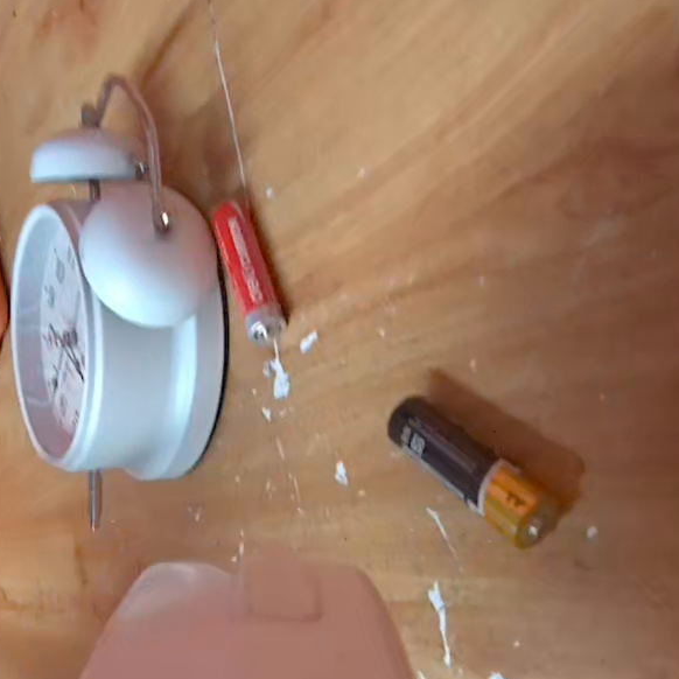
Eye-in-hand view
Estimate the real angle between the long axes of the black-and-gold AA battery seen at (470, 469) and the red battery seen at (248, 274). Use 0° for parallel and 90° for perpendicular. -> 34 degrees
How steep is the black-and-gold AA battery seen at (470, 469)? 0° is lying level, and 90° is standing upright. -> 1 degree
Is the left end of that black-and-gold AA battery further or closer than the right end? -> Further
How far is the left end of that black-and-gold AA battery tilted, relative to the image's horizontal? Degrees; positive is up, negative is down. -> 39
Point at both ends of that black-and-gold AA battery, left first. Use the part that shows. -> (394, 409) and (549, 532)
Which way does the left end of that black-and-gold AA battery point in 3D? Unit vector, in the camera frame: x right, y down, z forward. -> x=-0.58, y=-0.41, z=0.71
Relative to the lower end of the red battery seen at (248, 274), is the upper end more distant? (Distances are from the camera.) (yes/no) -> Yes
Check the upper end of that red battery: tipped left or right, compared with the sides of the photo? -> Left
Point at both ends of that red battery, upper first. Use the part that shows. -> (223, 202) and (271, 343)
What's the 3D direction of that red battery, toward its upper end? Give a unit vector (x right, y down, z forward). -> x=-0.35, y=-0.85, z=0.40
